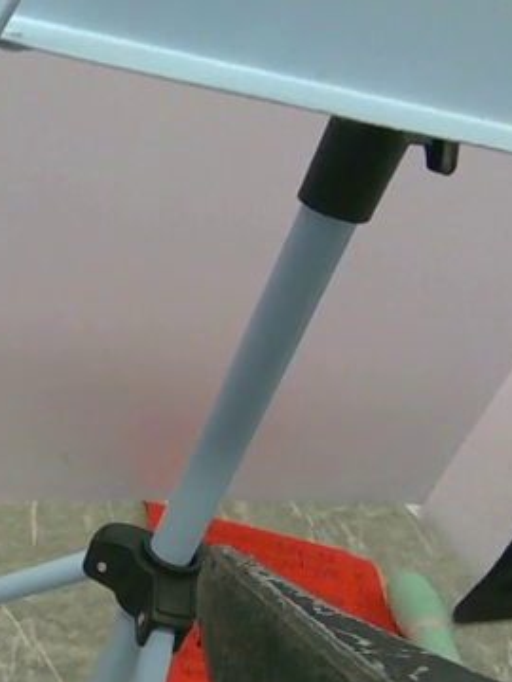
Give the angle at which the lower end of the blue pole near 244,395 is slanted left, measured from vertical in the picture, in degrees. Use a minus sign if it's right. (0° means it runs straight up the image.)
25
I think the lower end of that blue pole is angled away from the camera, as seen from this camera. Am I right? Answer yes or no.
Yes
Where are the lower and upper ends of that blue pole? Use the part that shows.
166,561 and 328,215
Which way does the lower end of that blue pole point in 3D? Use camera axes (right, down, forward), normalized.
x=-0.37, y=0.86, z=0.36
